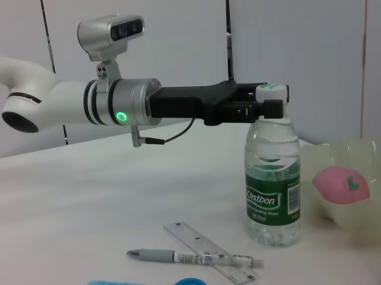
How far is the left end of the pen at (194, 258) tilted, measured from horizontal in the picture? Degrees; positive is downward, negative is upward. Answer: -4
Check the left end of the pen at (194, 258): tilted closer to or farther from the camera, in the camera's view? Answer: farther
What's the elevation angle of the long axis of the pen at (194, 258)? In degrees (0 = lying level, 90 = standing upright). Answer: 0 degrees
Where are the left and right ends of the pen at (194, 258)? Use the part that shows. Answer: (127, 254) and (263, 262)
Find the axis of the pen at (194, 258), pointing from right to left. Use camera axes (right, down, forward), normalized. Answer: x=-0.98, y=0.00, z=0.18
